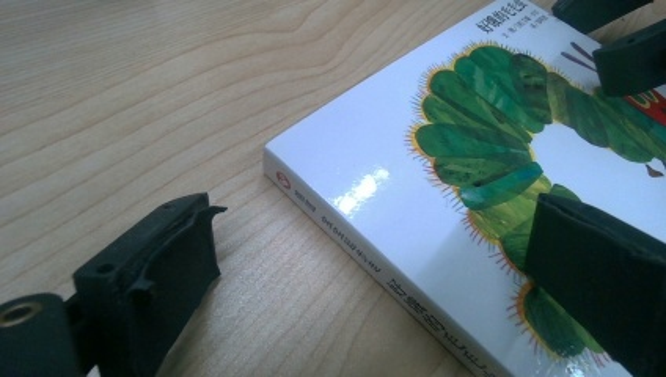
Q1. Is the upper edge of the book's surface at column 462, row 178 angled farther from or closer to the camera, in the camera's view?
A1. farther

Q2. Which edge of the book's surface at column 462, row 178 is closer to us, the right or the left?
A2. left

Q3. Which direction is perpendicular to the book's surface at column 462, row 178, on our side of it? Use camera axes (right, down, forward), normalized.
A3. [0.17, -0.51, -0.85]

